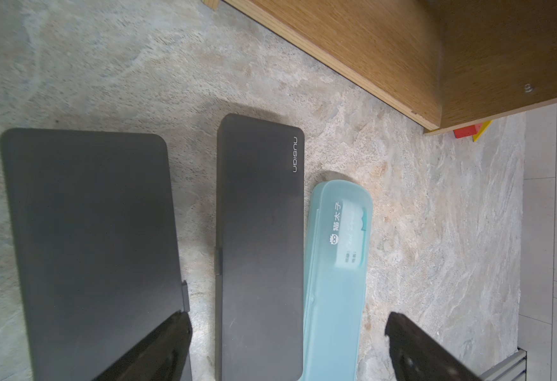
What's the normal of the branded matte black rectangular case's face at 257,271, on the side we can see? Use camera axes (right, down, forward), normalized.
(0.45, -0.03, -0.89)

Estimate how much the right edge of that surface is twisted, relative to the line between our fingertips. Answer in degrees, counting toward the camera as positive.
-30

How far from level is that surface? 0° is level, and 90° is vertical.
0 degrees

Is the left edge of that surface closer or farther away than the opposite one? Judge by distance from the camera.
Closer

